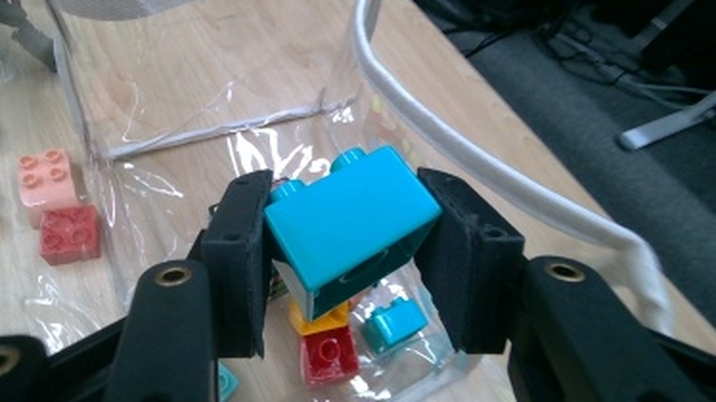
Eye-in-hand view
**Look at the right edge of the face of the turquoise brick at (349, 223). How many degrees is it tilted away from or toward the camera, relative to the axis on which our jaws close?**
0 degrees

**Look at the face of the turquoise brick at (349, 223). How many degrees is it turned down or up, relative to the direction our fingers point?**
45 degrees up

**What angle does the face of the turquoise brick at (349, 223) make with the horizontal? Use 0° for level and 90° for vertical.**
11 degrees

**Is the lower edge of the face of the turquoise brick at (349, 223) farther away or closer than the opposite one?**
Closer

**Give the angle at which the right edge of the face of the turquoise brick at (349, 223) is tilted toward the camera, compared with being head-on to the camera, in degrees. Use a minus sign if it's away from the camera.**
-6

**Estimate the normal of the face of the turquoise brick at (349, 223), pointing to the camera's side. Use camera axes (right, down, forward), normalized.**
[0.11, -0.40, -0.91]

